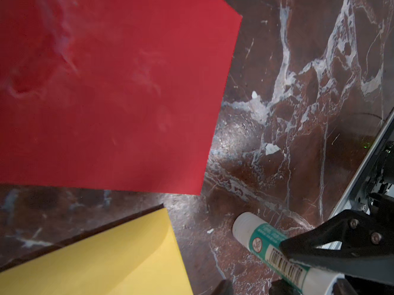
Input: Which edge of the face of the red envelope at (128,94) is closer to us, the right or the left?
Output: Left
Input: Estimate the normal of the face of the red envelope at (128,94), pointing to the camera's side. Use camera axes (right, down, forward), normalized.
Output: [0.40, 0.18, -0.90]
